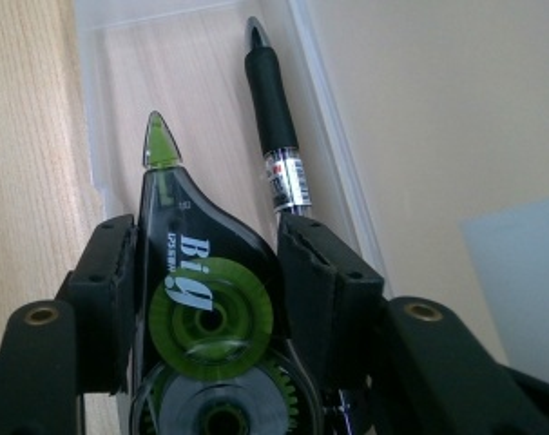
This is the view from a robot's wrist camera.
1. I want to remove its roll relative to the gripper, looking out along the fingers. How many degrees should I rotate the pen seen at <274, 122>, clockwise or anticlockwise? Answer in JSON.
{"turn": "clockwise", "degrees": 9}
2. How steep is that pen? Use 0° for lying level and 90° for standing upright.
1°.
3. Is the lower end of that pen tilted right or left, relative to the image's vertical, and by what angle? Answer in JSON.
{"direction": "right", "degrees": 12}
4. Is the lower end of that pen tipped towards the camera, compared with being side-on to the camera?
Yes.
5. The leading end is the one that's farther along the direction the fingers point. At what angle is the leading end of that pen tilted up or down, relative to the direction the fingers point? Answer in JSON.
{"direction": "up", "degrees": 58}
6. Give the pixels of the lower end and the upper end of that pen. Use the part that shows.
<295, 219> and <251, 17>
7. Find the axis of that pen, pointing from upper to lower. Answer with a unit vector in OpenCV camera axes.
[0.19, 0.96, -0.19]
